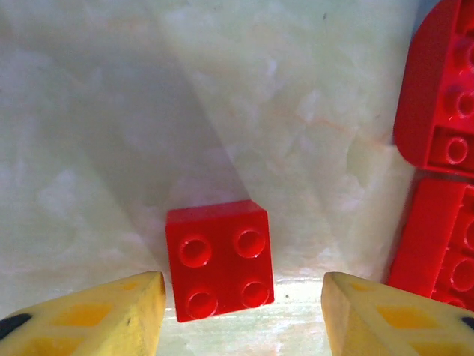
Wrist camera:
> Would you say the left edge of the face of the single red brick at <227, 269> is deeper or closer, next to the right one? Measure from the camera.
closer
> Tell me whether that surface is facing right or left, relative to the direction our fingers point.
right
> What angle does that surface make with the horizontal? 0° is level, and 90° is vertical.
3°
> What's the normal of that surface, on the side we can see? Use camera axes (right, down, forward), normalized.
x=0.18, y=0.06, z=-0.98
